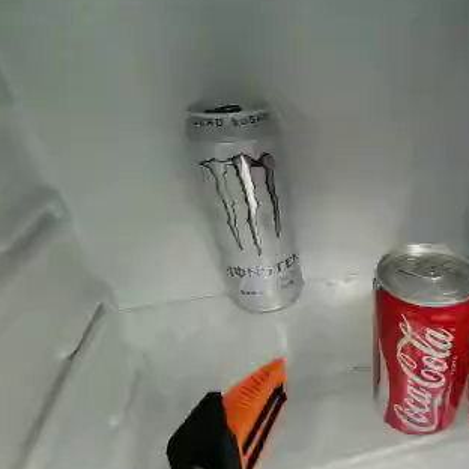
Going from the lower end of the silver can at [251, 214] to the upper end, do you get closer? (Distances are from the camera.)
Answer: Yes.
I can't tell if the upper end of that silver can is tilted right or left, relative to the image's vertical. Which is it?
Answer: Left.
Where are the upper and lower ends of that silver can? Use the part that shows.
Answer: [226, 101] and [272, 310]
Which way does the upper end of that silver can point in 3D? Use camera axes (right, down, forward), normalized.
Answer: (-0.19, -0.88, -0.43)
